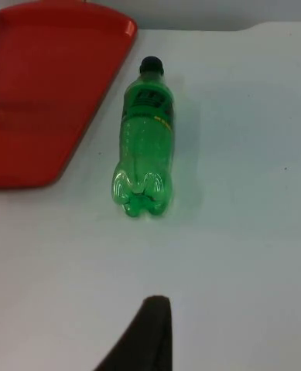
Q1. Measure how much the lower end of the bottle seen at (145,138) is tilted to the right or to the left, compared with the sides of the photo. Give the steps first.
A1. Ends: lower (140,217); upper (151,56)
Result: 4 deg left.

